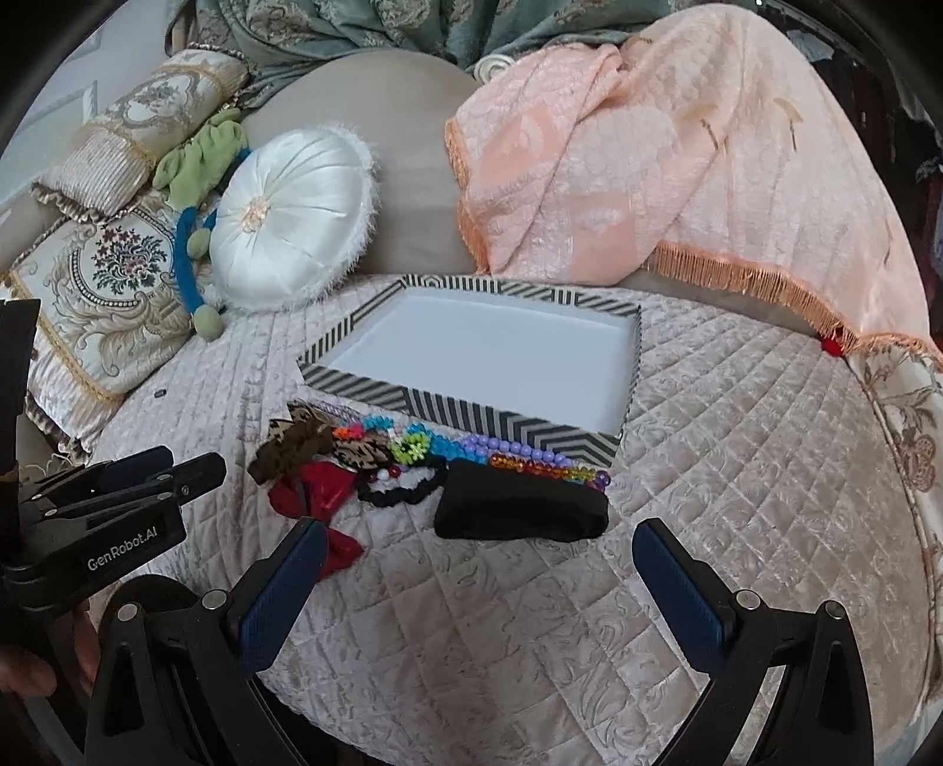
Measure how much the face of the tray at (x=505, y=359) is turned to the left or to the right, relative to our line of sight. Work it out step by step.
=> Normal (right, down, forward): x=-0.09, y=-0.78, z=-0.62
Result: 3° to the left
